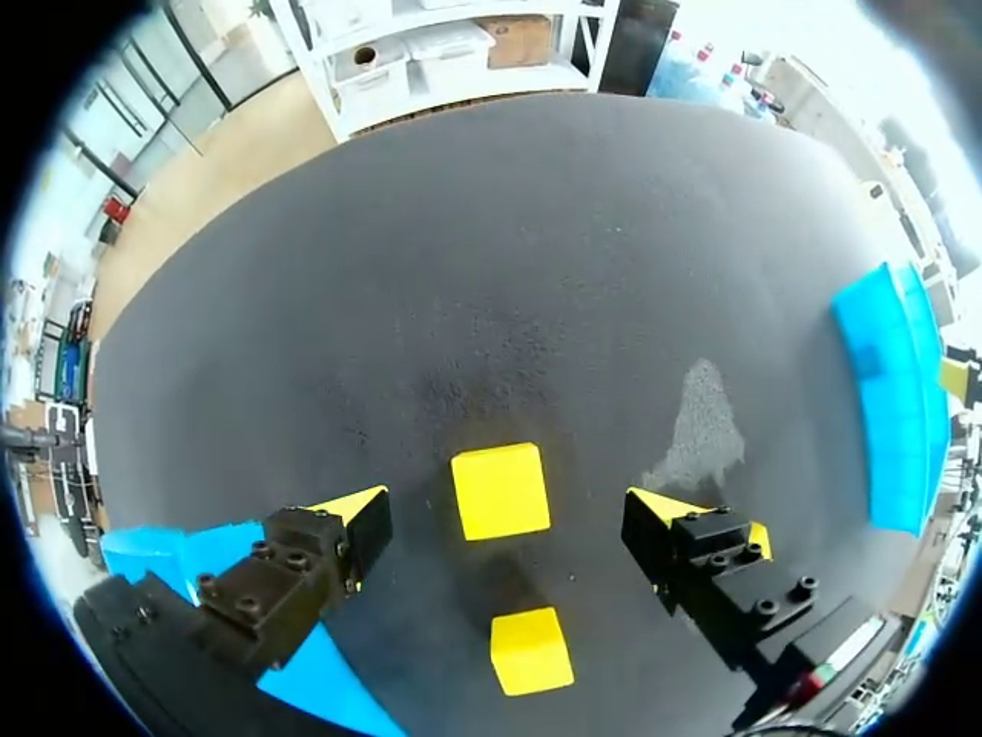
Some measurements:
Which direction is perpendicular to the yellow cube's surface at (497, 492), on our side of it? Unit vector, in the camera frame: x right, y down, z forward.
[-0.02, -0.18, -0.98]
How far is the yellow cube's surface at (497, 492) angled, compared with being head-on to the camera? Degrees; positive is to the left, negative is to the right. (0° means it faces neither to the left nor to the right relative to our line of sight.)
0
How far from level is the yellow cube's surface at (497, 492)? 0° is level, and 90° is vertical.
1°.
